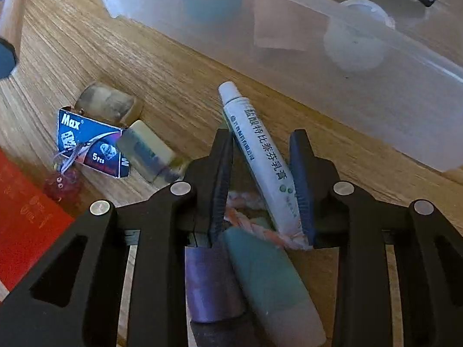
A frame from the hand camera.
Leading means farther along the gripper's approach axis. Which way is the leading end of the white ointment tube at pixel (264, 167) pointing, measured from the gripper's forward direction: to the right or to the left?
To the left.
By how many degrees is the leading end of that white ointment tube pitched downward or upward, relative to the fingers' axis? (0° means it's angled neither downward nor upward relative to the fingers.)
Upward by 39 deg.
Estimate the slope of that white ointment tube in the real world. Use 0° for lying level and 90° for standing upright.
4 deg.
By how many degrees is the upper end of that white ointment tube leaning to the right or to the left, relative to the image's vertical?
To the left by 24 deg.
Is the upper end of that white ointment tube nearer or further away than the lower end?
Further away.
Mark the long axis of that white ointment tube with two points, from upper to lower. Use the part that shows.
(227, 81) and (304, 251)
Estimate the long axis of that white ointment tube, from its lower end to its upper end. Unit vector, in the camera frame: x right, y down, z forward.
(-0.34, -0.90, 0.27)
